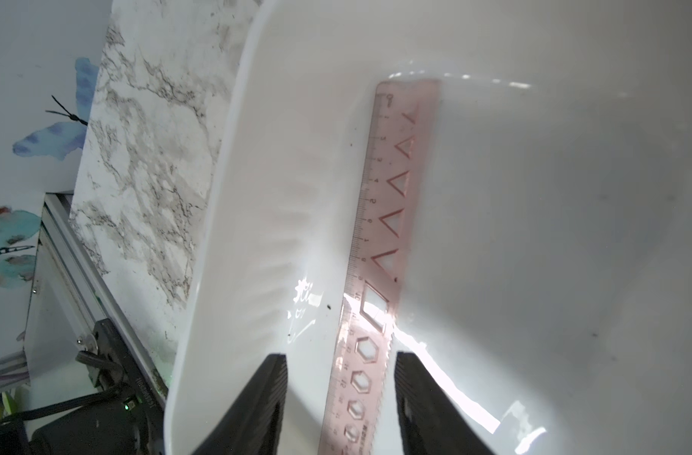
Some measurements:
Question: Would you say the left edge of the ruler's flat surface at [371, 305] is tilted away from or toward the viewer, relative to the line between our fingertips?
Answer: Away.

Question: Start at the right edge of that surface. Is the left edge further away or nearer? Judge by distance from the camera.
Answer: Further away.

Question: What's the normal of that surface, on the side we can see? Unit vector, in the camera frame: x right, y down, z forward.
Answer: x=-0.42, y=0.06, z=-0.90

